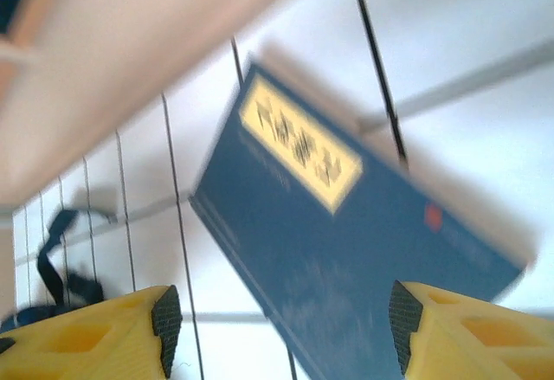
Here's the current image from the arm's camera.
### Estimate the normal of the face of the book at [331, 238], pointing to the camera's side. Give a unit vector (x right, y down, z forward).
x=-0.66, y=0.04, z=-0.75

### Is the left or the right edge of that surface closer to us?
Right

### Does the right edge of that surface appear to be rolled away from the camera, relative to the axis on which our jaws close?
No

